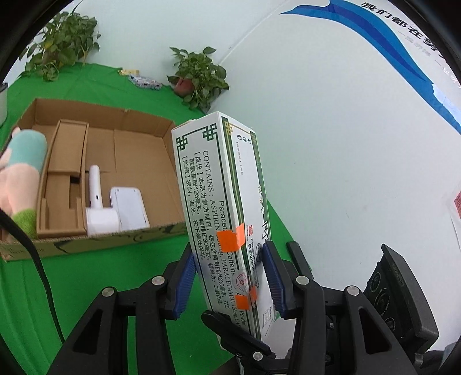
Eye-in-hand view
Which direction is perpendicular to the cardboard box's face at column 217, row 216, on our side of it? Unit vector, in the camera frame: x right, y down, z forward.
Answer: x=-0.43, y=0.08, z=-0.90
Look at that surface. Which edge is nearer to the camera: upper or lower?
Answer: Upper.
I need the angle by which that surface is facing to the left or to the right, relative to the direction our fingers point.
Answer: Left by 26°.
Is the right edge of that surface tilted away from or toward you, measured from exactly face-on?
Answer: Toward.
